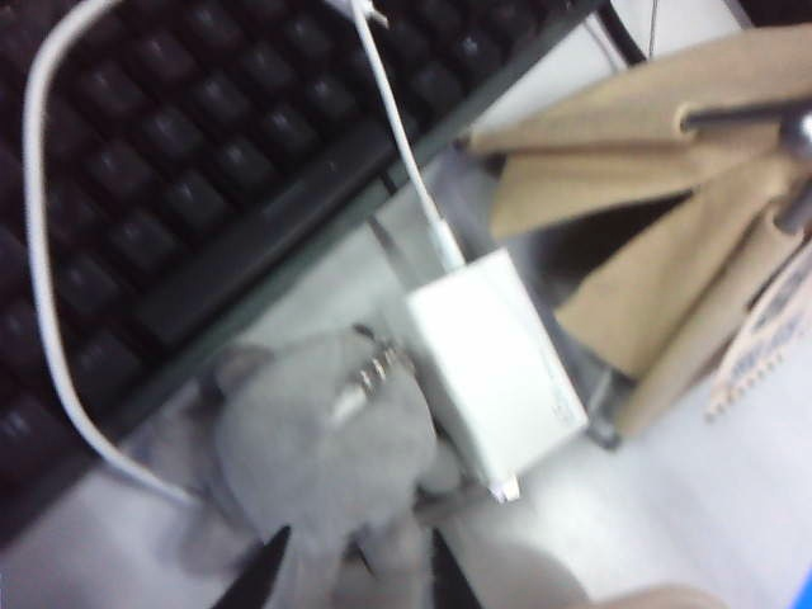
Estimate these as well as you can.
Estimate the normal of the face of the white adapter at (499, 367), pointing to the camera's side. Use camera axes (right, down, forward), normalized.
[0.29, -0.12, -0.95]
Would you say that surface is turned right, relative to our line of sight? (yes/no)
Yes.
